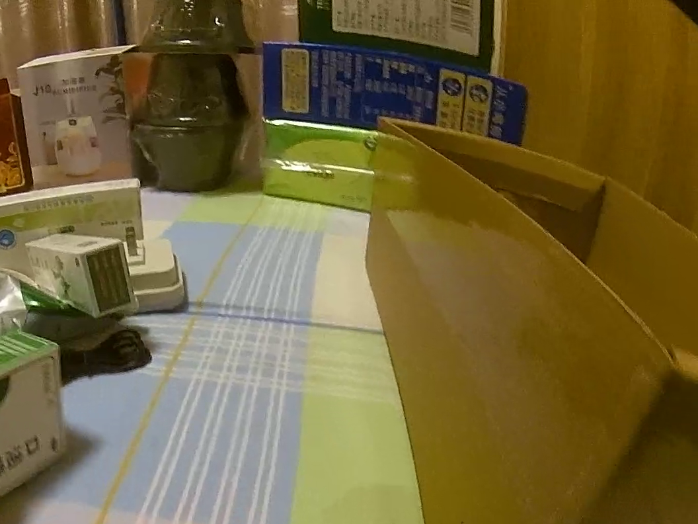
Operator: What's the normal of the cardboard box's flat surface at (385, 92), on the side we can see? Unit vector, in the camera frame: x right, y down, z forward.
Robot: x=-0.13, y=0.37, z=-0.92
